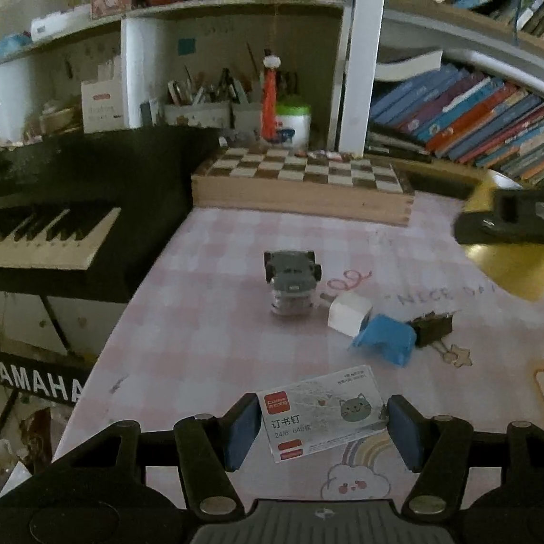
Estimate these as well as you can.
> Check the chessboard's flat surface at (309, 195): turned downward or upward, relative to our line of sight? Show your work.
Normal (right, down, forward): (-0.14, 0.49, -0.86)
Result: down
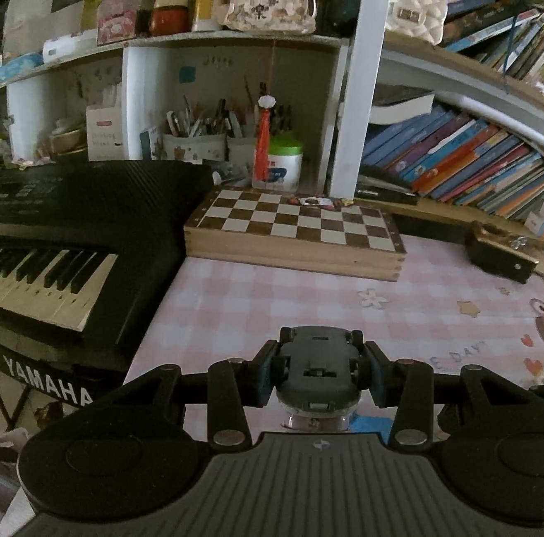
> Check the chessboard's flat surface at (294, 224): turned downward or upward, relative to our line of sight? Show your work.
Normal (right, down, forward): (0.05, -0.79, -0.61)
Result: up
